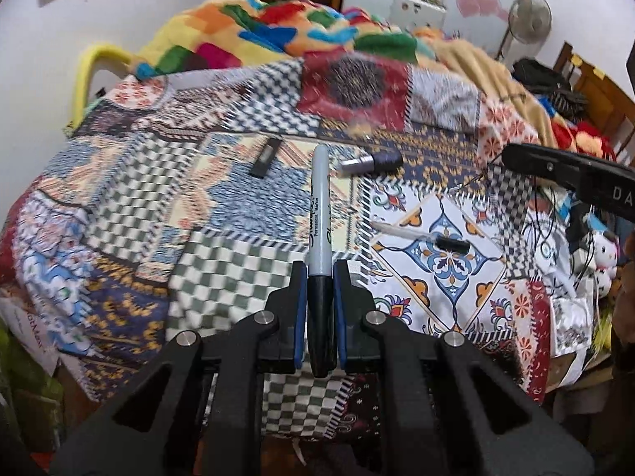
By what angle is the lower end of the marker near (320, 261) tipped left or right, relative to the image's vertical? Right by 1°.
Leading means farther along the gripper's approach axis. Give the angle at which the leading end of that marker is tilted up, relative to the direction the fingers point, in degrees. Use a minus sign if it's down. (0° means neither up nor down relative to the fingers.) 40
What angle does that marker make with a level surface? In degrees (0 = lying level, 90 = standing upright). 1°.
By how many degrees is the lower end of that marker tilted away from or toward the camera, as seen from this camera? Toward by 28°.
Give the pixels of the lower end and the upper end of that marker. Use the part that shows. (321, 377) and (319, 144)
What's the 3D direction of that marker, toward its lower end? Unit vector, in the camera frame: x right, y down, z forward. (0.00, 0.89, -0.46)
